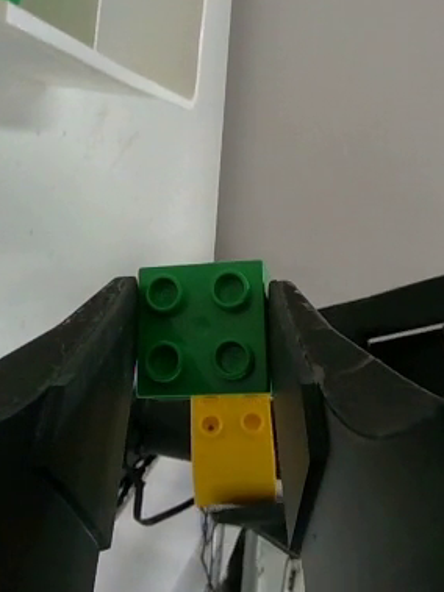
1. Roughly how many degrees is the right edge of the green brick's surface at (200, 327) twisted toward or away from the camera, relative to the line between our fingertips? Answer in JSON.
{"direction": "toward", "degrees": 4}
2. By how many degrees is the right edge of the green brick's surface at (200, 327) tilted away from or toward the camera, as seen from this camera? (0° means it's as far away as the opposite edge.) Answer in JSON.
{"direction": "toward", "degrees": 8}
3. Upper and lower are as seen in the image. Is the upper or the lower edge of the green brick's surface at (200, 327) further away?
Upper.
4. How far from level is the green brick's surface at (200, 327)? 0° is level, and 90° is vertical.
84 degrees.
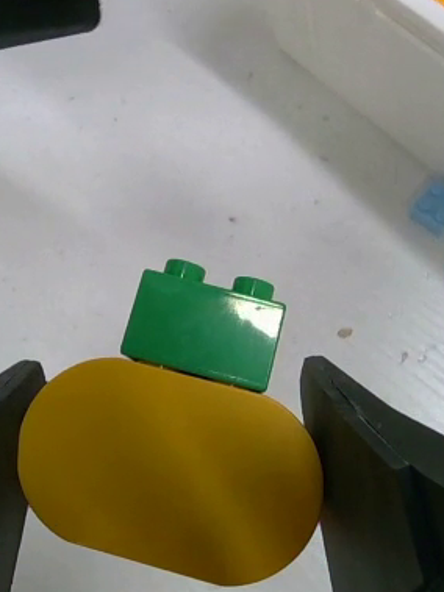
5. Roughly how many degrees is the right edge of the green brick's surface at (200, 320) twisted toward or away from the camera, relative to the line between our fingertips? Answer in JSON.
{"direction": "toward", "degrees": 2}
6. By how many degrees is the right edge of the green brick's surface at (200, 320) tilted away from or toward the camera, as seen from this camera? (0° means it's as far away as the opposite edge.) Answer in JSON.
{"direction": "toward", "degrees": 2}
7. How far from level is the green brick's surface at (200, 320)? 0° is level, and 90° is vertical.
12 degrees.
